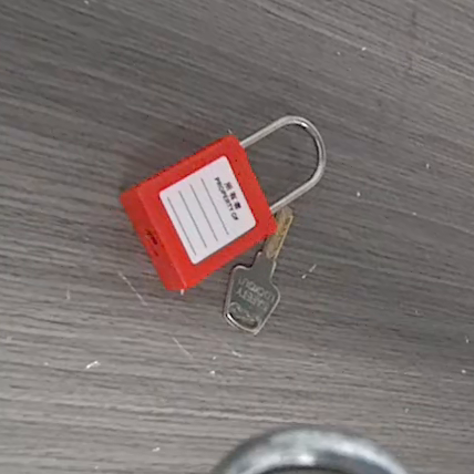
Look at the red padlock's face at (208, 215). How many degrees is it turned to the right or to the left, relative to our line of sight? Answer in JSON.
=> {"direction": "right", "degrees": 25}
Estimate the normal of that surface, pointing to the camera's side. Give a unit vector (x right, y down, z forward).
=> [0.45, -0.08, -0.89]
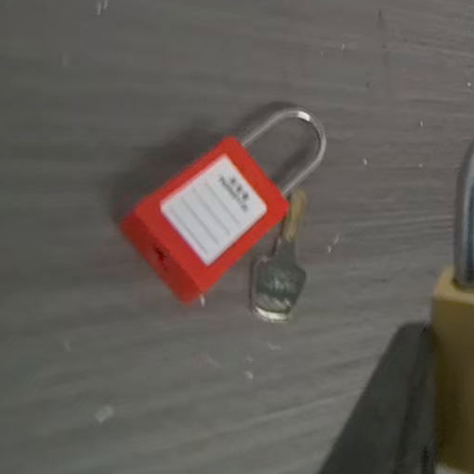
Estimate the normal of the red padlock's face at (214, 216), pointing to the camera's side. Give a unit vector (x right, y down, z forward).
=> [0.33, -0.26, -0.91]
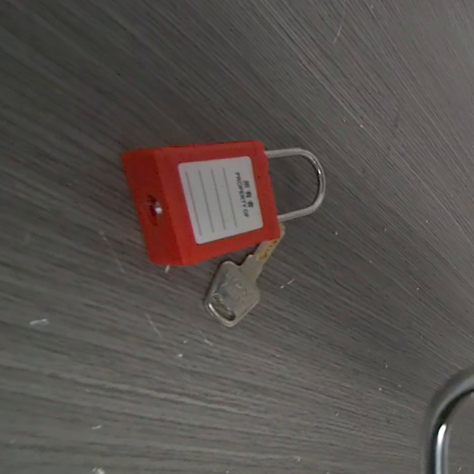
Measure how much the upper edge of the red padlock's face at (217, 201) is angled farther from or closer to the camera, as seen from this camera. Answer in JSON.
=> {"direction": "farther", "degrees": 3}
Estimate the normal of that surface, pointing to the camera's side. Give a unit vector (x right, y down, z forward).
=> [0.61, 0.00, -0.79]
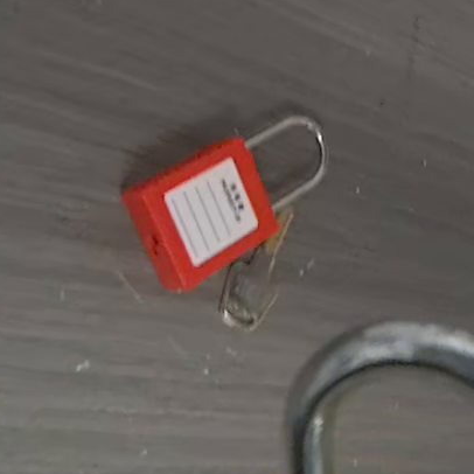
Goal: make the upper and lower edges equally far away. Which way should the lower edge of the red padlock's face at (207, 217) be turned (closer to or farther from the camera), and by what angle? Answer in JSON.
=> {"turn": "farther", "degrees": 1}
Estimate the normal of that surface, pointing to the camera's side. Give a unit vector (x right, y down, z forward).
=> [0.48, 0.00, -0.88]
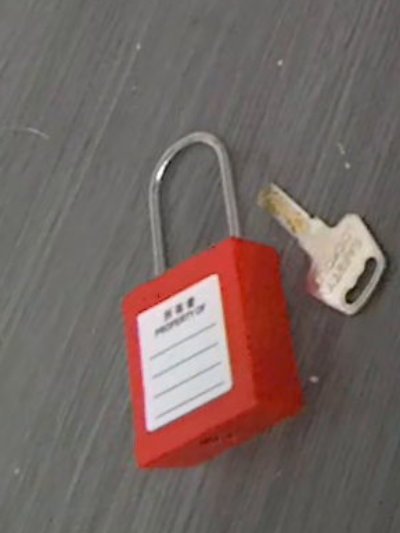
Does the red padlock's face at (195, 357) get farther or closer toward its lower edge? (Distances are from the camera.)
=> closer
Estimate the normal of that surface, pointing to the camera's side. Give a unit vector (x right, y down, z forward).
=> [-0.68, -0.19, -0.71]
